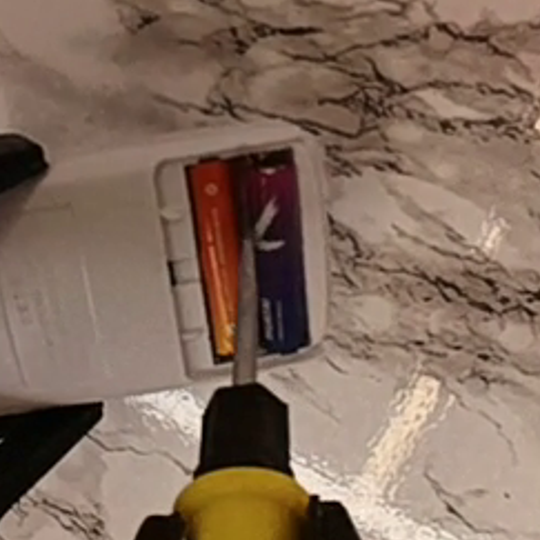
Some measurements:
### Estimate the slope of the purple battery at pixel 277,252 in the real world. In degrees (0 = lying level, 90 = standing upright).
17 degrees

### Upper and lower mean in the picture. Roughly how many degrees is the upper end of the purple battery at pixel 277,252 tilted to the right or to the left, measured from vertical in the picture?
7 degrees to the left

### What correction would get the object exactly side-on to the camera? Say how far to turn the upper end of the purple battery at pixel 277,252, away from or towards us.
turn it 22 degrees away from us

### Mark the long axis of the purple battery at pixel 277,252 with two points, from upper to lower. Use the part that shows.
265,152 and 289,352

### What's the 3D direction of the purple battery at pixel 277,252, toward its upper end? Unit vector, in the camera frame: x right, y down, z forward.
[-0.11, -0.92, -0.39]

